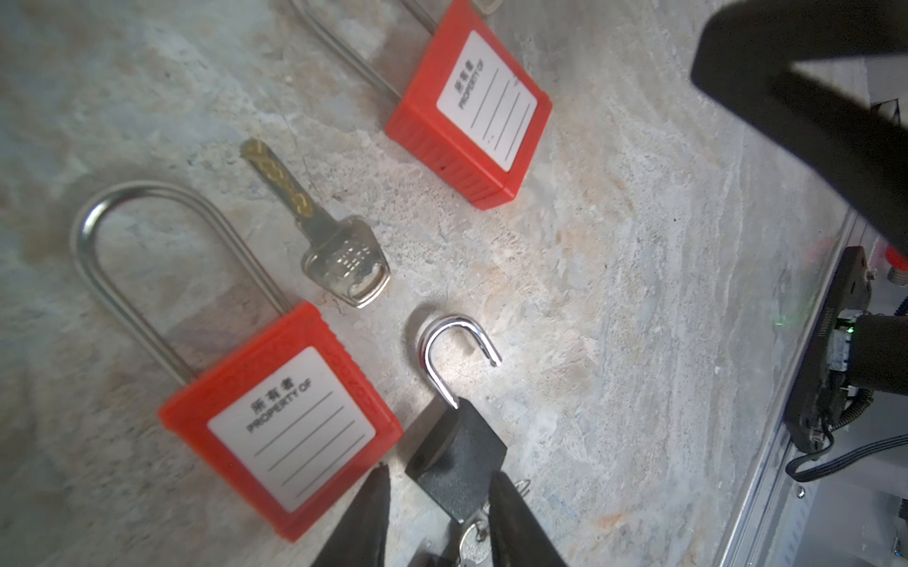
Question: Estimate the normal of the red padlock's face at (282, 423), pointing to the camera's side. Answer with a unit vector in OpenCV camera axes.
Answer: x=0.49, y=0.02, z=-0.87

